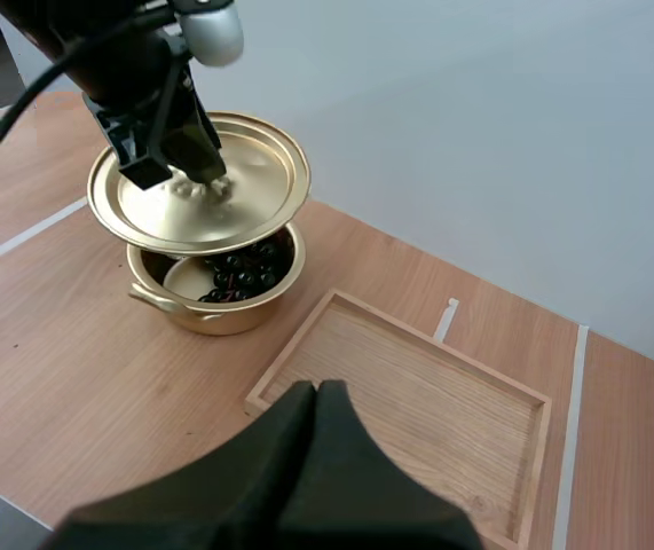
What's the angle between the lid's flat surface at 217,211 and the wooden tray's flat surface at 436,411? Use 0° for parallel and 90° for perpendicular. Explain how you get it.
Normal (right, down, forward): x=0.04, y=-0.55, z=-0.83
Other normal: x=0.14, y=-0.66, z=-0.73
Result: 10°
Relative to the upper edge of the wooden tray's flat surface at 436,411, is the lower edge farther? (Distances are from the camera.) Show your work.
Normal (right, down, forward): x=0.14, y=-0.66, z=-0.73
Result: nope
